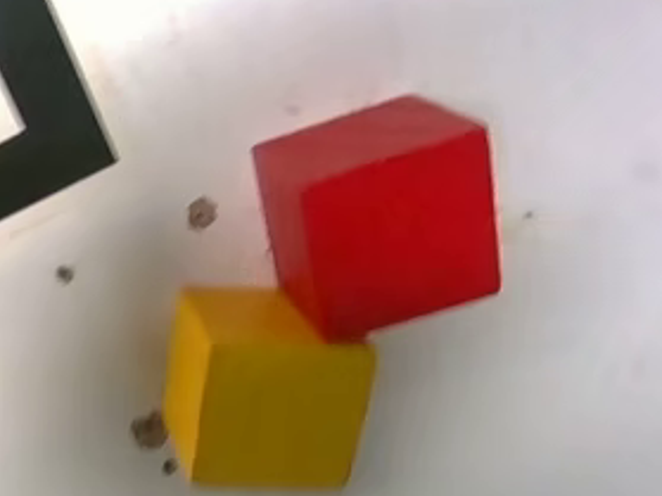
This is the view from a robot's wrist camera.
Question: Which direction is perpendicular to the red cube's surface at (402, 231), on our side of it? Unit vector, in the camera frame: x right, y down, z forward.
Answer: [0.33, 0.30, -0.90]

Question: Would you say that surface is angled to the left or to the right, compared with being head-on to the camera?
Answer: to the right

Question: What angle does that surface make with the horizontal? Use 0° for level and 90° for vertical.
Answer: 1°

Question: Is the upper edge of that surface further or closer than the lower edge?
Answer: closer

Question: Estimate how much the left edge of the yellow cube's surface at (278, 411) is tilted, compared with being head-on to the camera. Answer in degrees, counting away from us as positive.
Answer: -19

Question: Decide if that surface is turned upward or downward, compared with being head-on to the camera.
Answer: downward

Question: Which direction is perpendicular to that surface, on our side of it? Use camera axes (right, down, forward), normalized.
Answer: [0.34, 0.29, -0.89]

